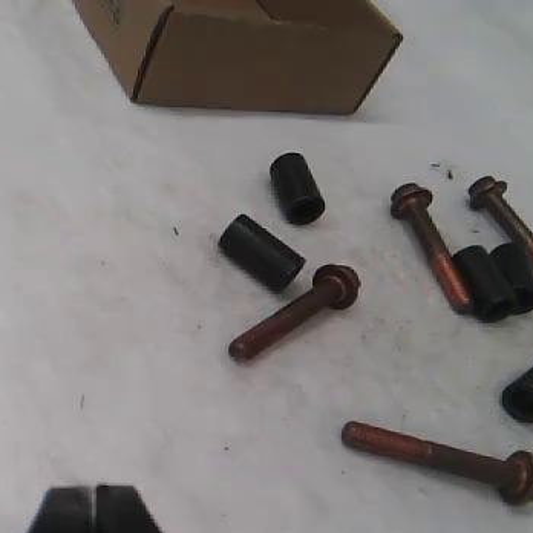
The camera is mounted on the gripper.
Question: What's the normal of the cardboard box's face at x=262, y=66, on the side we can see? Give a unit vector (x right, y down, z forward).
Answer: x=0.46, y=0.73, z=-0.51

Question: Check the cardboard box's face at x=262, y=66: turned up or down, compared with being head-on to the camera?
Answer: down

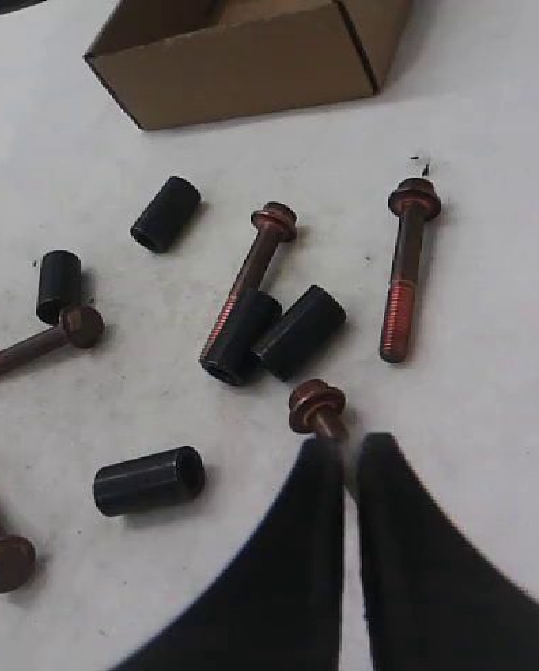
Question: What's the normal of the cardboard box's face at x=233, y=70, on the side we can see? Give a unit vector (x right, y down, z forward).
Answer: x=-0.26, y=0.86, z=-0.44

